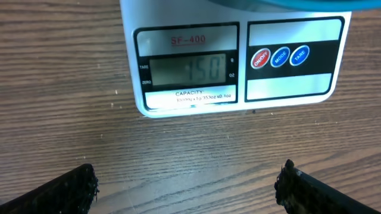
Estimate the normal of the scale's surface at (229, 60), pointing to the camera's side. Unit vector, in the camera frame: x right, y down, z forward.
x=0.09, y=0.35, z=-0.93

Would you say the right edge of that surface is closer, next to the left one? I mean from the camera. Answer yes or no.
no

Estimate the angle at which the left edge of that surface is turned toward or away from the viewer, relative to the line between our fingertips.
6° toward the viewer

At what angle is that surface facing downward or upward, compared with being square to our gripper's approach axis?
6° upward

